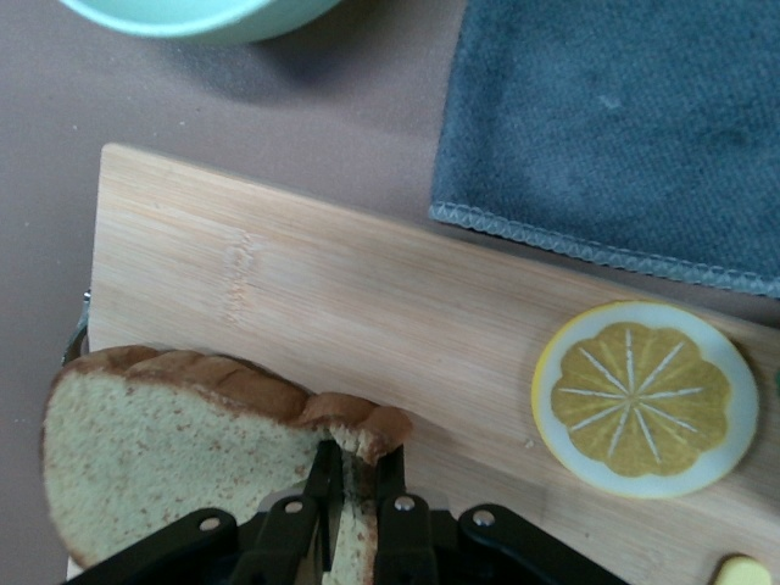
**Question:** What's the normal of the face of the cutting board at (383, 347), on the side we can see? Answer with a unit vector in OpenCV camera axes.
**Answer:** [-0.30, 0.15, -0.94]

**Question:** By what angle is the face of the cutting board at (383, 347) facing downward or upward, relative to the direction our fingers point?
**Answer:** down by 3 deg

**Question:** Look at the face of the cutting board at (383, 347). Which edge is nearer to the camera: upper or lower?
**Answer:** upper

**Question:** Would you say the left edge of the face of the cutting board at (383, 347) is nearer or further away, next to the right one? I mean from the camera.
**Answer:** further away

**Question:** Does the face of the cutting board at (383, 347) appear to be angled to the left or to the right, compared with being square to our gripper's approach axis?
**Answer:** left

